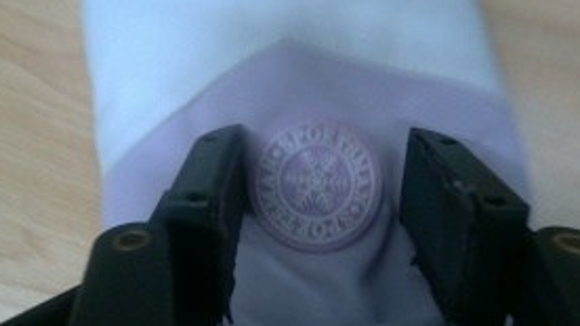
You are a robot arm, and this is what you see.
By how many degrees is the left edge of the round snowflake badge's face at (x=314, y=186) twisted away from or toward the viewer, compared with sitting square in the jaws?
3° away

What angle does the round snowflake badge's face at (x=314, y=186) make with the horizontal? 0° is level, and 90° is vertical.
6°

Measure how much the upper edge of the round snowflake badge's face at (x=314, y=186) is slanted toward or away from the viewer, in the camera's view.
5° away

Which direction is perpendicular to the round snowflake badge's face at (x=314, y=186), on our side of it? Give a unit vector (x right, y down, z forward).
[-0.03, -0.14, -0.99]

